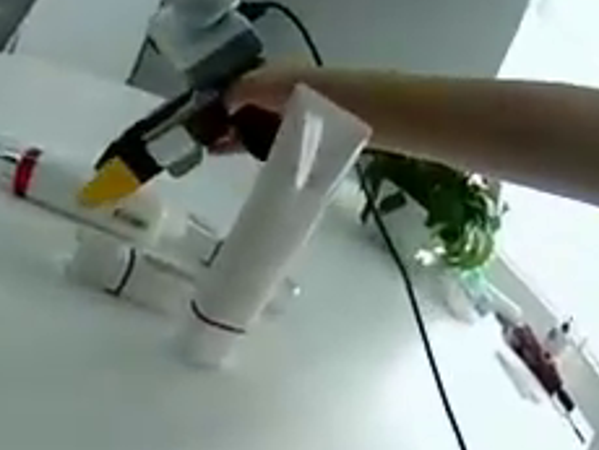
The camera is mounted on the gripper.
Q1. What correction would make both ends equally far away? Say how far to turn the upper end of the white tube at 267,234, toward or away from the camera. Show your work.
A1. Ends: upper 336,104; lower 191,362
Axis, lower to upper (right, down, forward): [0.52, -0.83, -0.19]
Result: turn it away from the camera by 15°

